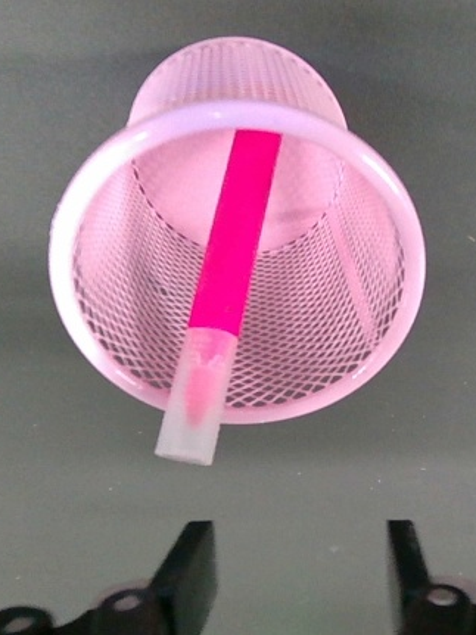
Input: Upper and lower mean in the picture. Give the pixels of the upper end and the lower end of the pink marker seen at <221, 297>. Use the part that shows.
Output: <261, 129> and <183, 460>
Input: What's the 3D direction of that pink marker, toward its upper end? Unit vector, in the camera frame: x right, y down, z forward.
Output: [0.21, -0.93, 0.31]
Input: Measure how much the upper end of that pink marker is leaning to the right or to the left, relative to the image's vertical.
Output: 13 deg right
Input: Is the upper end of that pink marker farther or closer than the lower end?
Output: farther
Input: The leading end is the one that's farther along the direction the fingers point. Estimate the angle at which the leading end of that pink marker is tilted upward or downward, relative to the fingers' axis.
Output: 69 deg up
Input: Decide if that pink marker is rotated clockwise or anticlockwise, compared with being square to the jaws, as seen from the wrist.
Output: clockwise
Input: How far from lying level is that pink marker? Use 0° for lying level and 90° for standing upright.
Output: 51 deg
